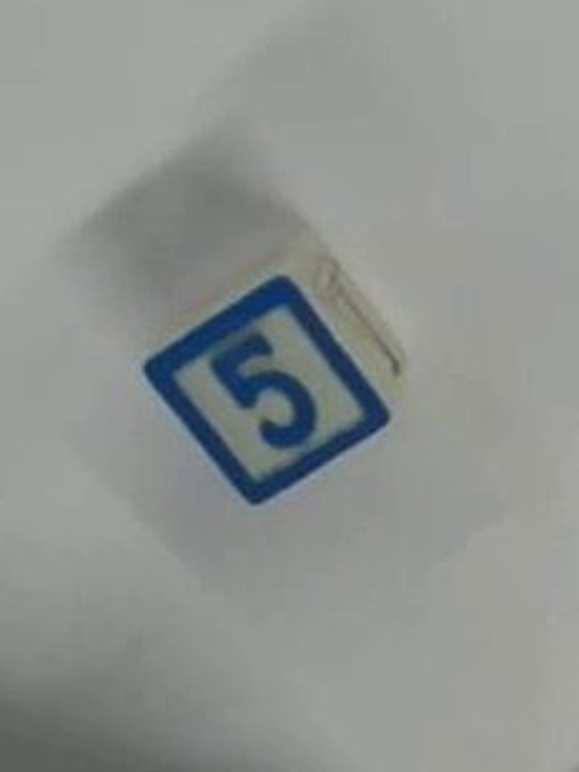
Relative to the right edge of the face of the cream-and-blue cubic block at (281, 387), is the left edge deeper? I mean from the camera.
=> yes
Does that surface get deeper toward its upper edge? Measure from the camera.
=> no
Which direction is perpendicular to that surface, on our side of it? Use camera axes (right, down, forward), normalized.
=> (-0.15, 0.33, -0.93)
